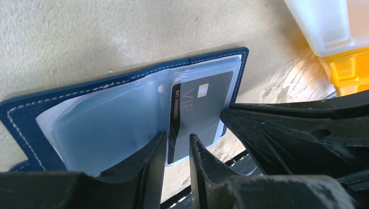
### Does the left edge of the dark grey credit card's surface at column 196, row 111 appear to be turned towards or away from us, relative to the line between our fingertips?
Towards.

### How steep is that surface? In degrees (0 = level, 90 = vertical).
3°.

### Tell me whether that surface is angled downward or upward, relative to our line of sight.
Down.

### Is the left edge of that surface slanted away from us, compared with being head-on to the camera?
No.

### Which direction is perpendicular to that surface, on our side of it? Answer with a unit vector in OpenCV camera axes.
[0.51, 0.51, -0.69]

